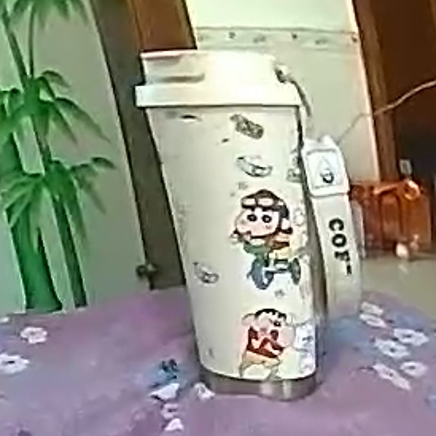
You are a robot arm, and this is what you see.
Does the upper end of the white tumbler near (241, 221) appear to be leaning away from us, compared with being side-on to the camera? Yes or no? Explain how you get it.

Ends: upper (204, 49); lower (265, 396)
Axis, lower to upper (right, down, forward): x=-0.11, y=-0.98, z=-0.17
Result: No.

